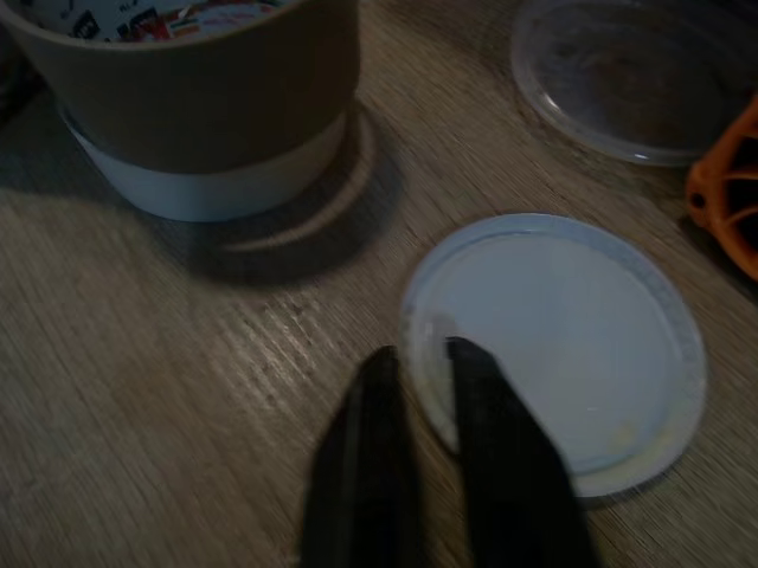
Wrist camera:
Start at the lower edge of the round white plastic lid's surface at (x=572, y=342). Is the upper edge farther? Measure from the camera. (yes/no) yes
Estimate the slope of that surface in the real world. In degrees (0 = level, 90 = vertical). 5°
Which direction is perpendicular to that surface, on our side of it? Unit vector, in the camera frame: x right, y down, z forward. (-0.01, -0.48, -0.88)
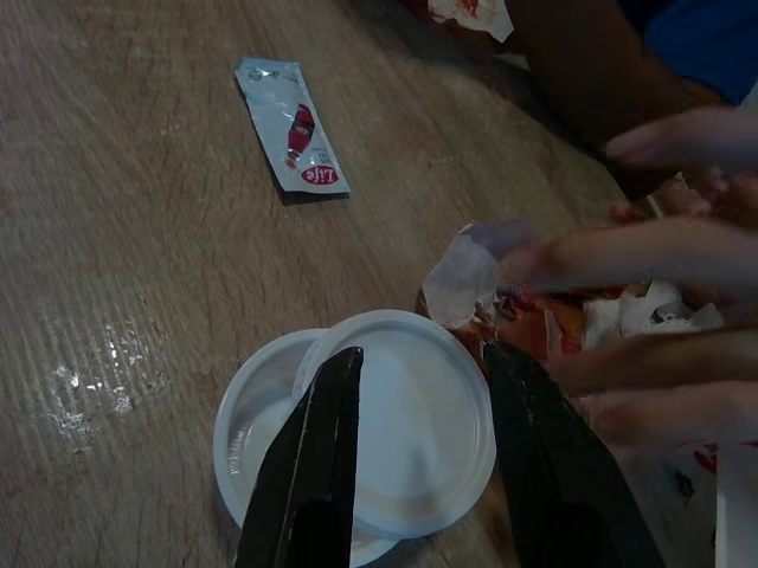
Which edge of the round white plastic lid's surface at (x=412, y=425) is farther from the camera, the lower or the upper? upper
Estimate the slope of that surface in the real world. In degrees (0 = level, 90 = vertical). 4°
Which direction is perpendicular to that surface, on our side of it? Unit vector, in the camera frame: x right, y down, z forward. (0.42, -0.44, -0.79)
